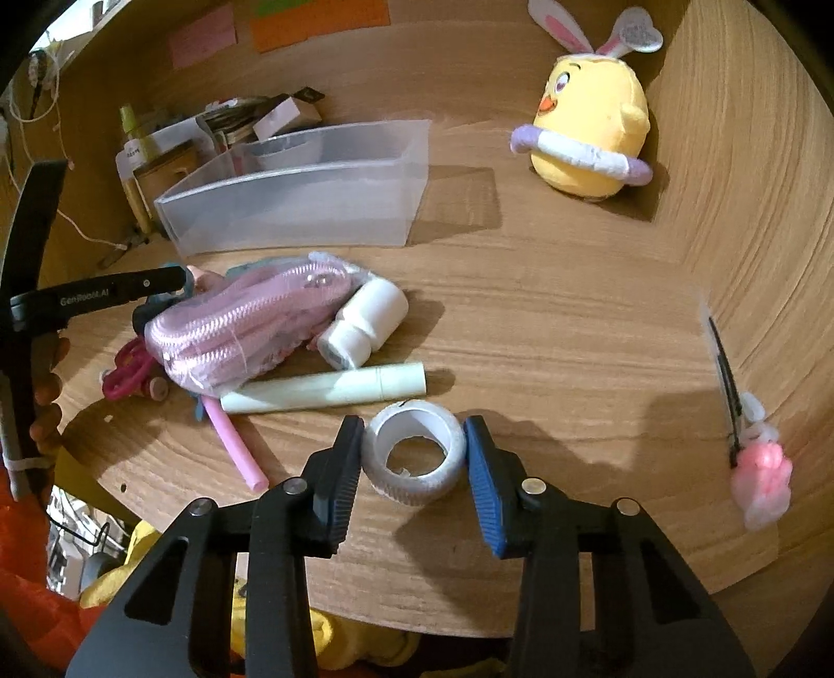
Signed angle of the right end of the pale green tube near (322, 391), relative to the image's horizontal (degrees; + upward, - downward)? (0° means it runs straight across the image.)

6

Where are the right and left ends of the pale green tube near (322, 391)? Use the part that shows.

(426, 378) and (220, 400)

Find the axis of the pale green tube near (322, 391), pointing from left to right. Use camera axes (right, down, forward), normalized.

x=0.99, y=-0.13, z=0.04

